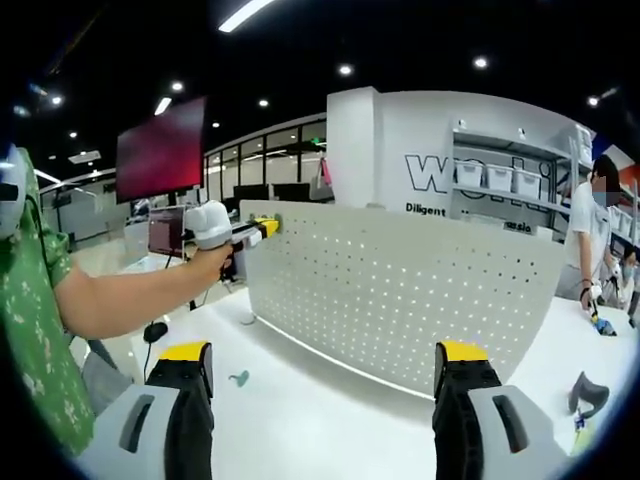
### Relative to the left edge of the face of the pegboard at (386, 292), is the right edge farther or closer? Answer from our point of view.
Closer.

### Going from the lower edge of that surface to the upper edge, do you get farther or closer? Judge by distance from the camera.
Closer.

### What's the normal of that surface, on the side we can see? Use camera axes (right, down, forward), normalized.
(-0.60, 0.21, -0.77)

